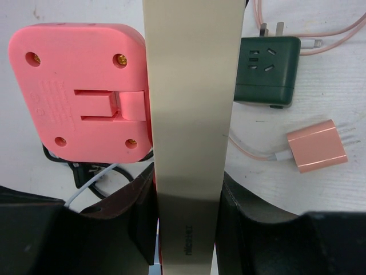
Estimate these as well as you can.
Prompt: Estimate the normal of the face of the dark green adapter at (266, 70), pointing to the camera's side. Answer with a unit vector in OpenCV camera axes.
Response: x=-0.47, y=0.06, z=-0.88

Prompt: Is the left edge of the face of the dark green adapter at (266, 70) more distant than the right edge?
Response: Yes.

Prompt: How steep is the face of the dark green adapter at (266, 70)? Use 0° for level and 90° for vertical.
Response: 2 degrees.

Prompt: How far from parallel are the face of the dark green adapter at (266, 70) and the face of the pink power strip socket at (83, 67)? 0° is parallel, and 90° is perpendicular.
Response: 36 degrees.

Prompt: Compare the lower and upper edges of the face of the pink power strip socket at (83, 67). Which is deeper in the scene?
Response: Lower.

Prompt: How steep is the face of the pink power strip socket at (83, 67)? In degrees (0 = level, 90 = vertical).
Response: 35 degrees.

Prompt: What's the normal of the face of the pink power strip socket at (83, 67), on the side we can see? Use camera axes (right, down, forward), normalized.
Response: x=-0.06, y=0.51, z=-0.86

